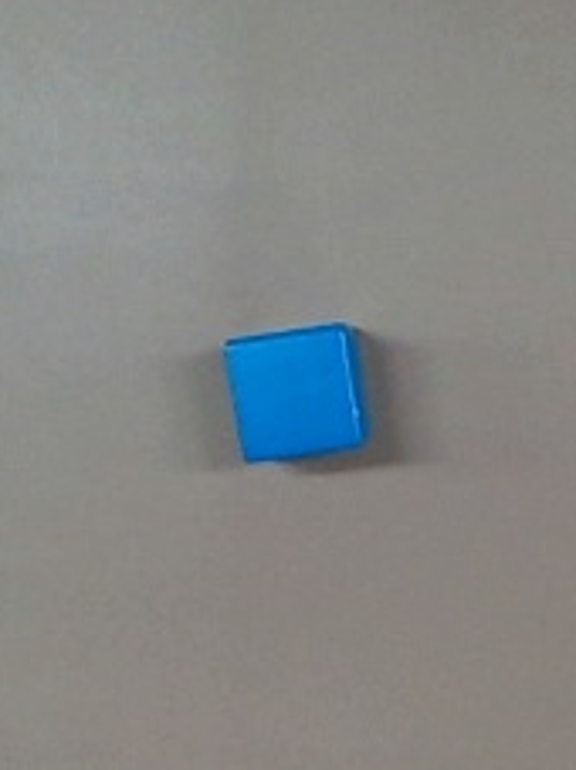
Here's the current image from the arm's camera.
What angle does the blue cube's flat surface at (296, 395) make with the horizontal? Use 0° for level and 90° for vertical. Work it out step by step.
Normal (right, down, forward): (-0.20, 0.09, -0.98)
Up: (-0.14, 0.03, -0.99)
Result: 5°.
